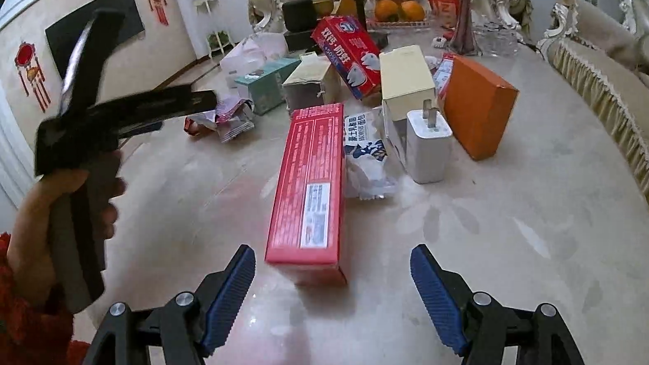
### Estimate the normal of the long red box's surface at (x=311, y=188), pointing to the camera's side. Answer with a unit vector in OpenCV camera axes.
(-0.27, -0.56, -0.78)

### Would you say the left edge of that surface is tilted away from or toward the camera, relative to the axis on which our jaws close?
away from the camera

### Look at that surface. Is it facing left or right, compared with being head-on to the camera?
left

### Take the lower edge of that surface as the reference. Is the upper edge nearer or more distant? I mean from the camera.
more distant

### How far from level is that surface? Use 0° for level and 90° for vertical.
11 deg

